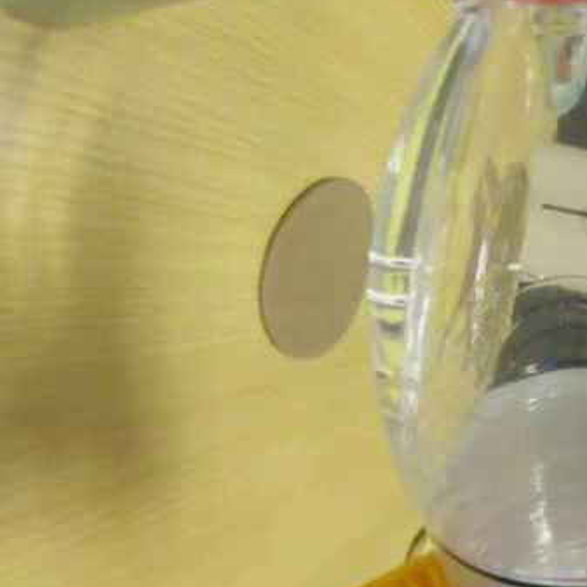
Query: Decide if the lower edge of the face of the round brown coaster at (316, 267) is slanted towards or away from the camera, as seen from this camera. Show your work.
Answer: Normal (right, down, forward): [0.80, 0.19, -0.57]
Result: Away
